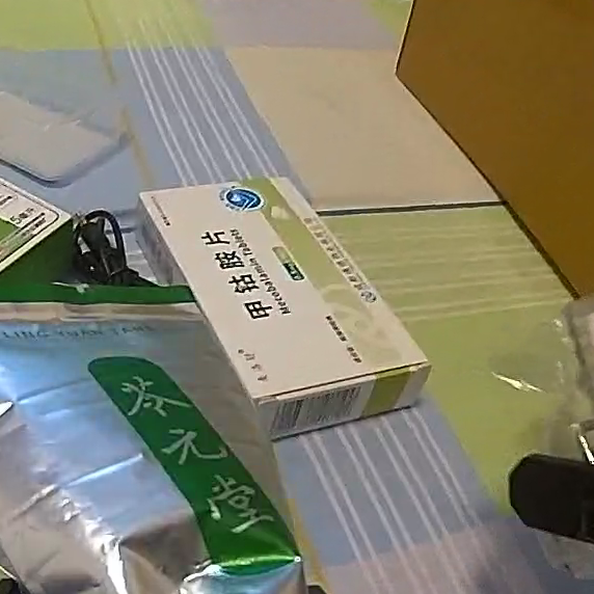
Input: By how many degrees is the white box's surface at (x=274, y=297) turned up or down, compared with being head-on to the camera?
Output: 49 degrees up.
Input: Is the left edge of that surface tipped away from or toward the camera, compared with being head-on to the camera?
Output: Toward.
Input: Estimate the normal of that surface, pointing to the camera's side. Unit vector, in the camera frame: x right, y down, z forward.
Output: x=0.21, y=-0.74, z=-0.64
